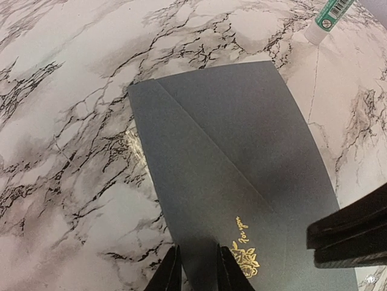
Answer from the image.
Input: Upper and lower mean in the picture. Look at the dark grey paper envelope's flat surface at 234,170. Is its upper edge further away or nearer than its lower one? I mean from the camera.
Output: further away
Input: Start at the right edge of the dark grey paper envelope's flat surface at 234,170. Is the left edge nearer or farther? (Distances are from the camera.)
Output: nearer
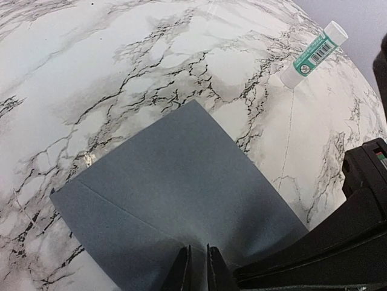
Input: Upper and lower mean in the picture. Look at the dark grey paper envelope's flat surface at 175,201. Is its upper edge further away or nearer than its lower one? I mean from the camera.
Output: further away
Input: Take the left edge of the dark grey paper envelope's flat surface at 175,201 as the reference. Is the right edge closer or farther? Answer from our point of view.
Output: farther
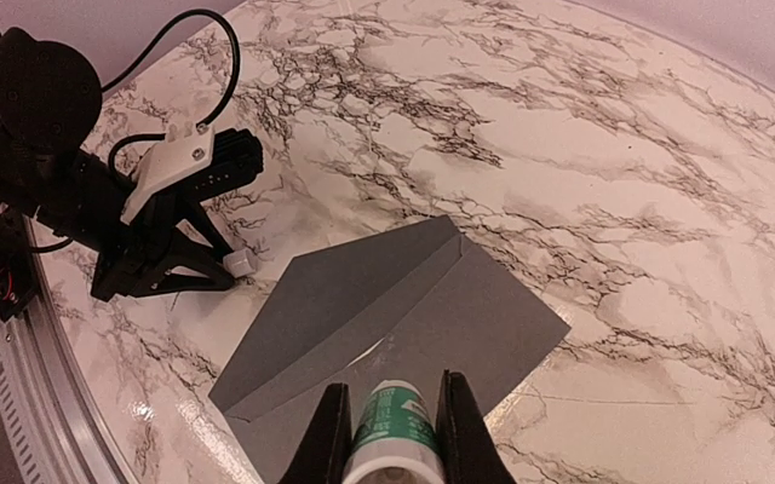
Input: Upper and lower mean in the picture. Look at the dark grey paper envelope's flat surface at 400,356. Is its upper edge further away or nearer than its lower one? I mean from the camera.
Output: further away
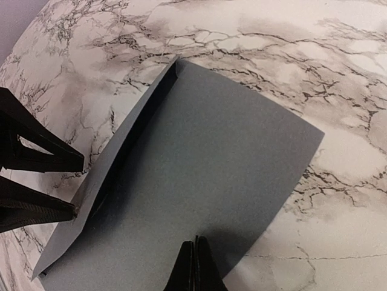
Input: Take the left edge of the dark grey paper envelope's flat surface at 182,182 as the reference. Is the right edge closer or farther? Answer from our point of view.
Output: closer
